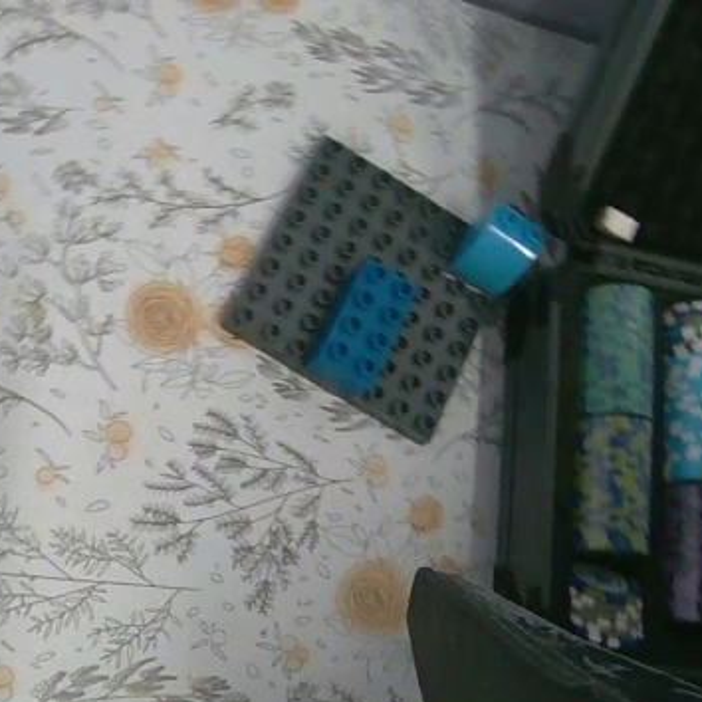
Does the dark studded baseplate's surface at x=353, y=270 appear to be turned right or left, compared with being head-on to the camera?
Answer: right
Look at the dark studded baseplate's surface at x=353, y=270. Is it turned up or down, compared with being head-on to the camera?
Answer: up
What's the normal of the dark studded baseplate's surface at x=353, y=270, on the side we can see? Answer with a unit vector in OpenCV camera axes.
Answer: x=0.39, y=-0.28, z=-0.88
